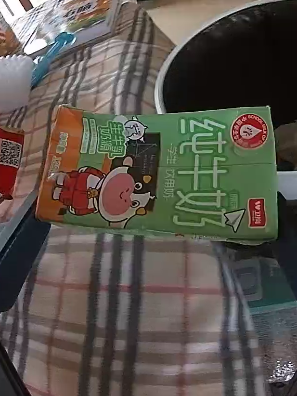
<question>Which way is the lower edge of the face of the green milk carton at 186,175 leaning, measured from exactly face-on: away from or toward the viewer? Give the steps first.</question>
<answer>Normal (right, down, forward): [-0.21, -0.20, -0.96]
Result: Toward</answer>
